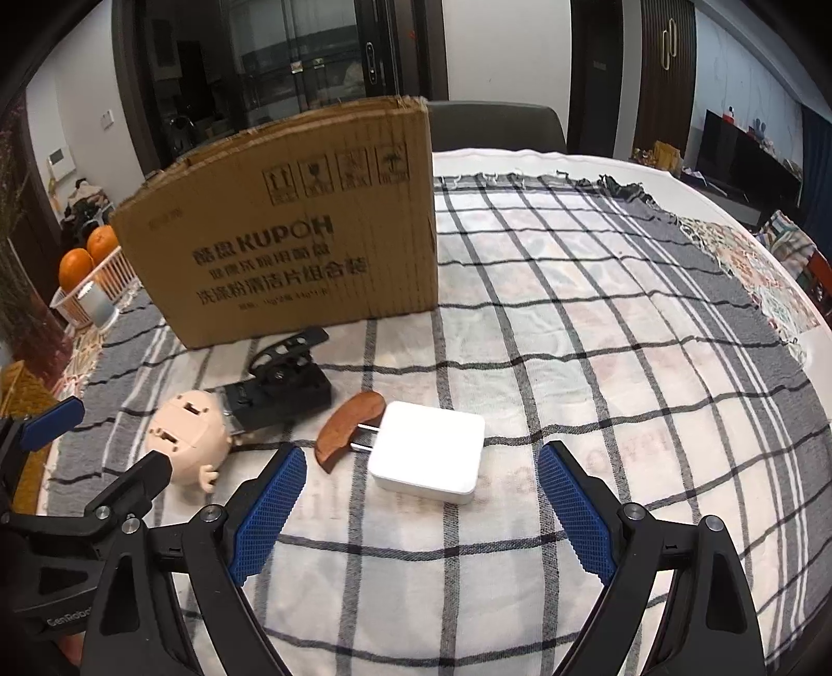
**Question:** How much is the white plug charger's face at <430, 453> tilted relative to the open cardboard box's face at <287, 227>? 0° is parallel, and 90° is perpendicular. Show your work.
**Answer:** Normal (right, down, forward): (-0.08, -0.67, -0.74)
Other normal: (0.10, 0.73, -0.67)
Result: 90 degrees

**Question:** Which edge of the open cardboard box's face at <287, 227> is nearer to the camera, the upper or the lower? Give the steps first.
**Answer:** Normal (right, down, forward): (0.10, 0.73, -0.67)
Result: The upper edge

